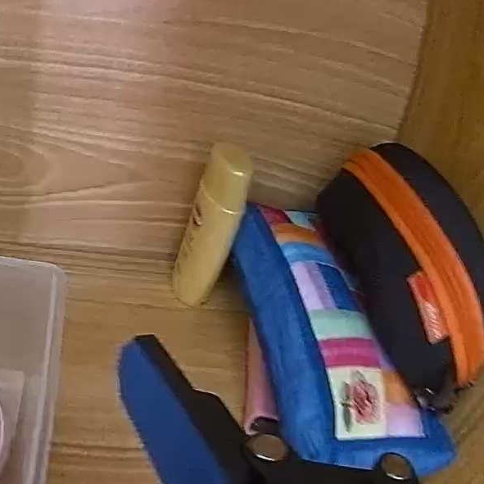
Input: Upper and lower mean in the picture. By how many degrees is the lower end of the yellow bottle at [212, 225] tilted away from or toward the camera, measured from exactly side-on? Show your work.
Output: Ends: lower [186, 303]; upper [233, 145]
Axis, upper to lower (right, down, forward): x=-0.30, y=0.81, z=0.50
Result: Away by 30 deg.
